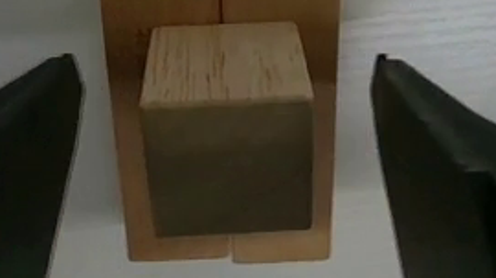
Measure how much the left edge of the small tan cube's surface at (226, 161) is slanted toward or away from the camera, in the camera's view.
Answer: Toward by 2°.
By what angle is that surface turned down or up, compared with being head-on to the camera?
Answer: Down by 37°.
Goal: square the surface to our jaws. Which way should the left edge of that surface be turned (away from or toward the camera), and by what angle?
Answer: Turn it away from the camera by 3°.
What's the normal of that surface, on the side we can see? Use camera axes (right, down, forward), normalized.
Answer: (0.05, 0.57, -0.82)
